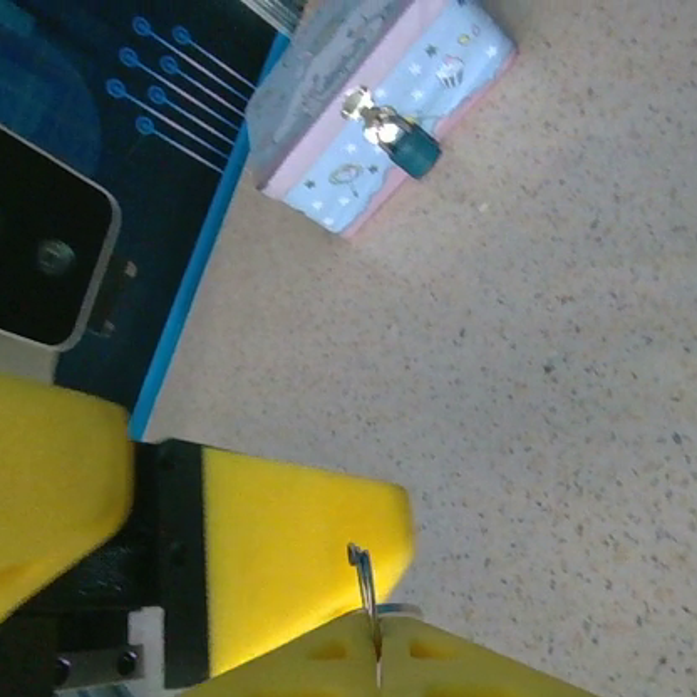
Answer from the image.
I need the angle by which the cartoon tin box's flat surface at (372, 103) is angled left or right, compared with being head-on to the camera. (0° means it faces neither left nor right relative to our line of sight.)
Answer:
right by 15 degrees
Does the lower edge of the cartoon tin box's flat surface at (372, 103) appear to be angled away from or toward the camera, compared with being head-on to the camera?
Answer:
away
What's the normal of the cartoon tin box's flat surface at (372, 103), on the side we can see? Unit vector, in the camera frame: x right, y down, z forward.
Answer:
x=0.20, y=0.70, z=-0.68
